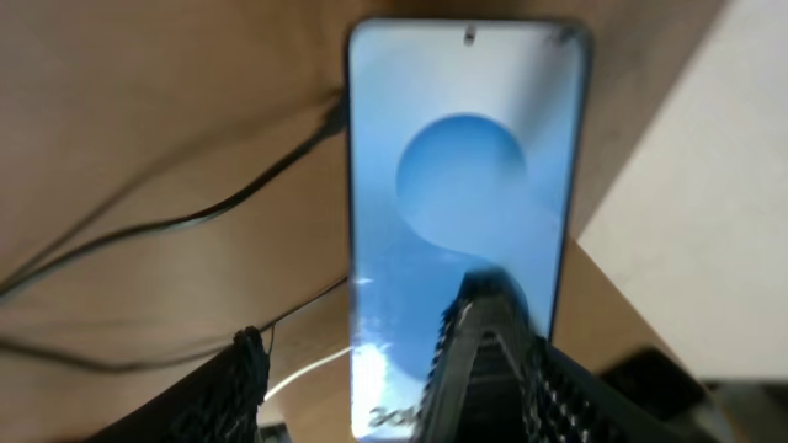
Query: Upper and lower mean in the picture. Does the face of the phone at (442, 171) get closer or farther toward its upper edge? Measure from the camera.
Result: Closer.
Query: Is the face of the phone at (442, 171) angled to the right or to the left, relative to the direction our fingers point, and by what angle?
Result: Right by 1 deg.
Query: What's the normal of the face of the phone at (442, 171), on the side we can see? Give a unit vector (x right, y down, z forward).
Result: (0.01, 0.30, -0.95)
